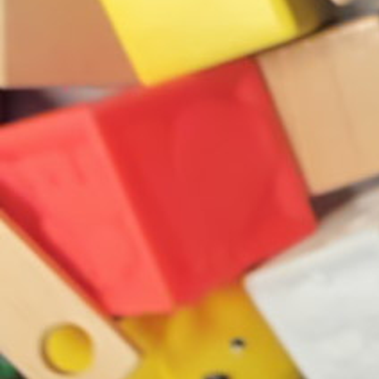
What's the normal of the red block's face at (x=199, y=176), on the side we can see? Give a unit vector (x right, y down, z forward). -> x=0.56, y=-0.07, z=-0.83
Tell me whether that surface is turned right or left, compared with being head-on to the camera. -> right
